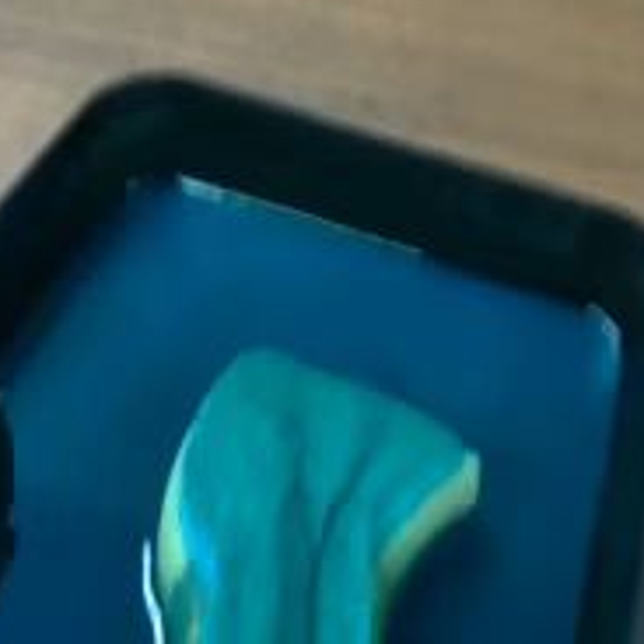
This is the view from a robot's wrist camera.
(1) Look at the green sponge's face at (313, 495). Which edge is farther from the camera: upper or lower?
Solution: upper
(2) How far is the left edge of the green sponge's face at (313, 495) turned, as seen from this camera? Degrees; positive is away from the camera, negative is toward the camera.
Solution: -5
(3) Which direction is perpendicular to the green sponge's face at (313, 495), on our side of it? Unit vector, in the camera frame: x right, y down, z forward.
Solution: [0.09, -0.60, -0.80]
